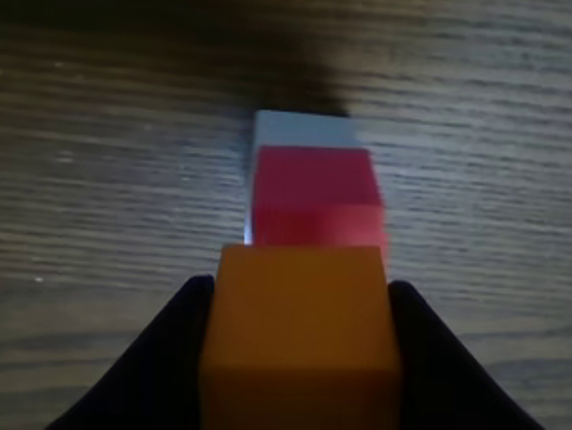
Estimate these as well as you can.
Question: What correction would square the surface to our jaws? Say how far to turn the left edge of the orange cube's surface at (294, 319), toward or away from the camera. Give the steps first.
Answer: Normal (right, down, forward): (0.01, -0.77, -0.64)
Line between the fingertips: (1.00, 0.03, -0.07)
Result: Turn it 2° away from the camera

